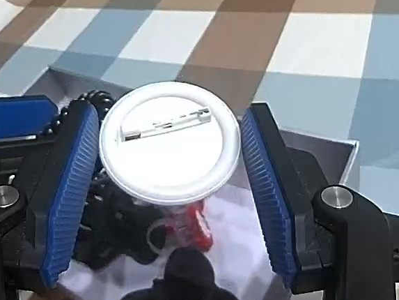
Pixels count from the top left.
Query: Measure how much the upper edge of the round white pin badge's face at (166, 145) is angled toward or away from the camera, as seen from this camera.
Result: away from the camera by 24°
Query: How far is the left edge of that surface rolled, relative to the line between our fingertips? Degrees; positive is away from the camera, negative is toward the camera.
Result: 1
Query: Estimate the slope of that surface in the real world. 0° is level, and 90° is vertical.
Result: 23°
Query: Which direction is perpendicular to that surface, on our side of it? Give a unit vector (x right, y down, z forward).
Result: [0.04, -0.40, -0.91]
